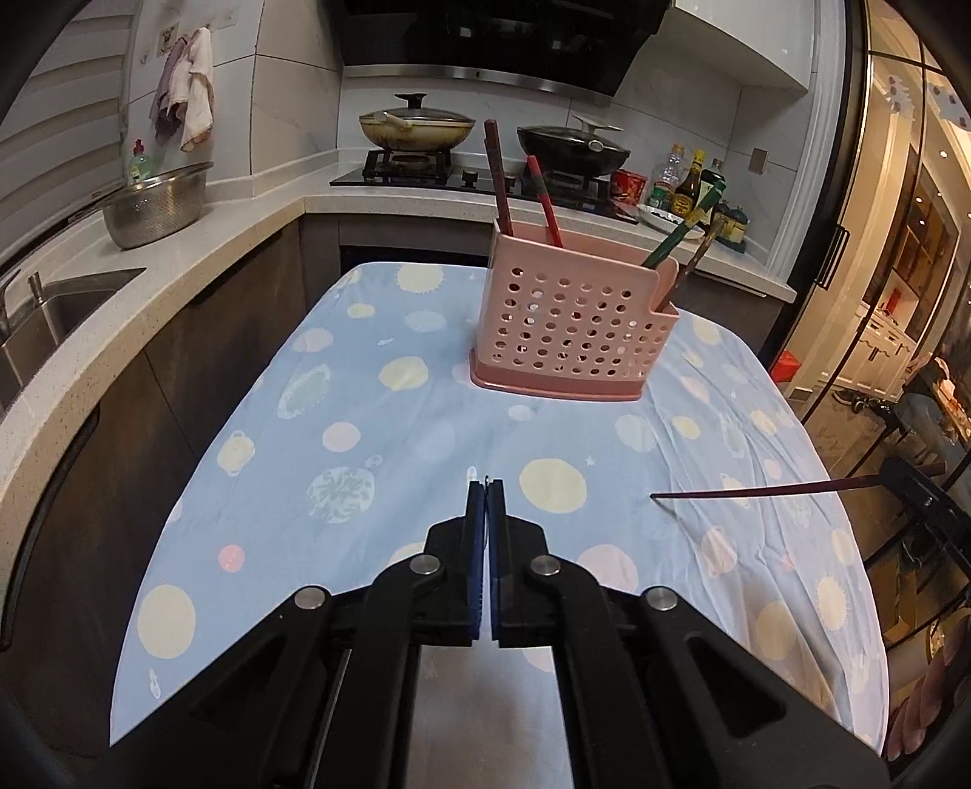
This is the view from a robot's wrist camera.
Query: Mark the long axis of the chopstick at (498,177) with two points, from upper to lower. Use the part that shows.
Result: (488,119) and (507,236)
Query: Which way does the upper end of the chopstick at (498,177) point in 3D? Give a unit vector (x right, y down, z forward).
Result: [-0.15, -0.51, -0.85]
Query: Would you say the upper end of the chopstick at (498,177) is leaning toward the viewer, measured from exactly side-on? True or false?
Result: True.
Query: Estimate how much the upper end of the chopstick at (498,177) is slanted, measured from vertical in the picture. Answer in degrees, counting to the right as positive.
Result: -9
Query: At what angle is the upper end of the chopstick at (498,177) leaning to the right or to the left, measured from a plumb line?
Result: 17 deg to the left.
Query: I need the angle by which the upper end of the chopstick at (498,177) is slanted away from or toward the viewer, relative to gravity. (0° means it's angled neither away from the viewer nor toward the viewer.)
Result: 19 deg toward the viewer.
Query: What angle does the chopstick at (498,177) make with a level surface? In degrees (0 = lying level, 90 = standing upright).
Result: 66 deg.
